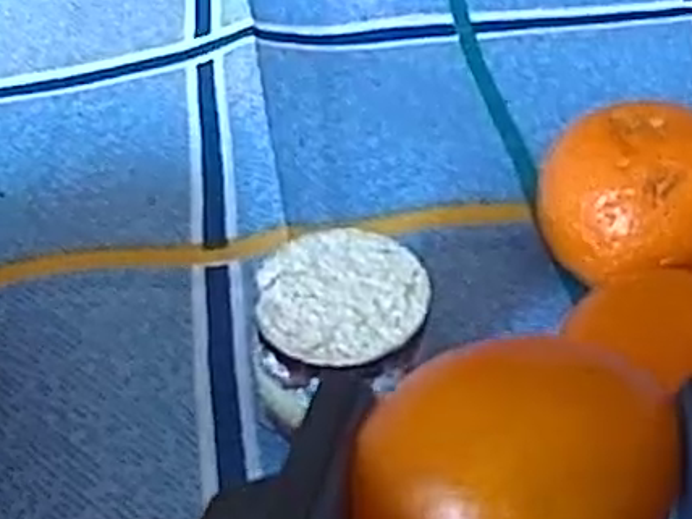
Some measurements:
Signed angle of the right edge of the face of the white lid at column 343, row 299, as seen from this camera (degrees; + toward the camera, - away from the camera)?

4

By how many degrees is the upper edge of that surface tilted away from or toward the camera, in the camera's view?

Away from the camera by 40°

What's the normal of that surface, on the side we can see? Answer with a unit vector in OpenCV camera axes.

(-0.05, -0.68, -0.73)

